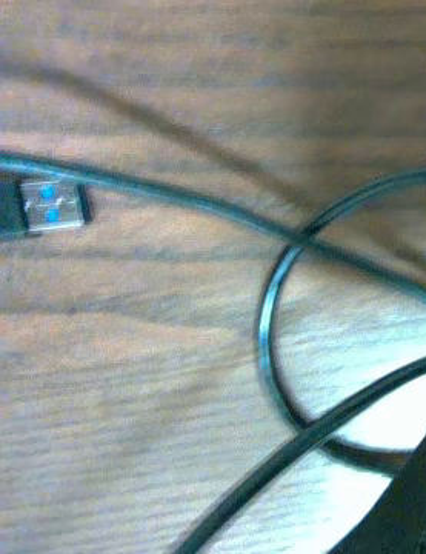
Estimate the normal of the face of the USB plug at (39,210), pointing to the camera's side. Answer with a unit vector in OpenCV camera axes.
(-0.29, 0.15, -0.94)
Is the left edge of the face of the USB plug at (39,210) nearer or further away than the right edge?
further away
